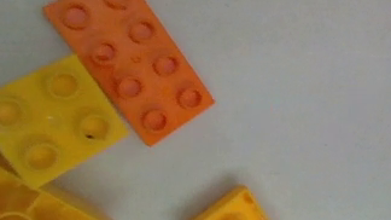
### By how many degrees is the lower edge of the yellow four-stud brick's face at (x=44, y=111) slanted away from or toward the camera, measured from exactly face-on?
Away from the camera by 2°

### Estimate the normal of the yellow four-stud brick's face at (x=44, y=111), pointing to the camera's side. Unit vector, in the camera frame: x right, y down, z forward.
x=0.20, y=0.03, z=-0.98

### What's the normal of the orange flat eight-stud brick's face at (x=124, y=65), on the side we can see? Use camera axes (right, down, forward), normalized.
x=0.24, y=-0.01, z=-0.97

